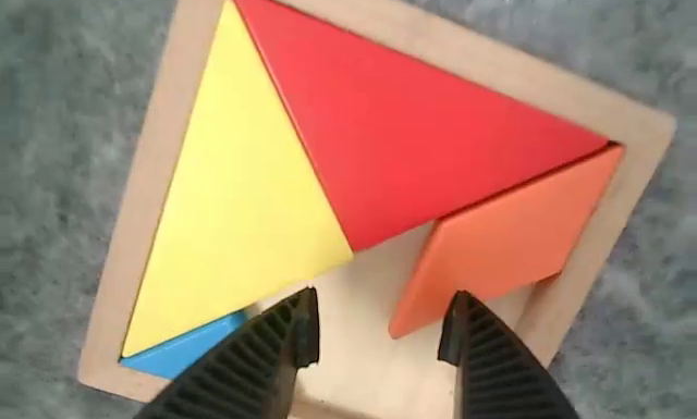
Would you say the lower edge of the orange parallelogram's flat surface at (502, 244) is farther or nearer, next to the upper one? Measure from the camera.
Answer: Farther.
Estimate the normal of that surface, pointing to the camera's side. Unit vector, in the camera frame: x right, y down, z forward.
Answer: (0.00, 0.28, -0.96)
